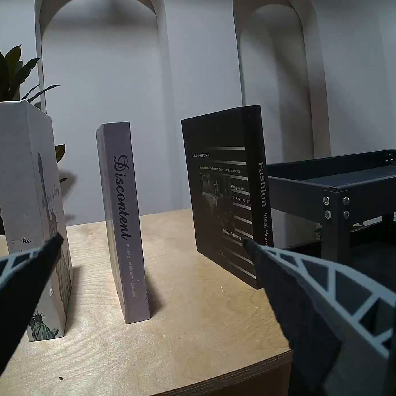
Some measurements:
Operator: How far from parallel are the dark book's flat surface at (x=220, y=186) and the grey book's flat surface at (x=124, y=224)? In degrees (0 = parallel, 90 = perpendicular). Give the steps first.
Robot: Normal (right, down, forward): [-0.86, 0.21, -0.46]
Other normal: [0.35, 0.18, -0.92]
Result: 81°
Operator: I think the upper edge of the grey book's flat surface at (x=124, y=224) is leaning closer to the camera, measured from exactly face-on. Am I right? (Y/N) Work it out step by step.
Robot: Normal (right, down, forward): [0.35, 0.18, -0.92]
Result: Y
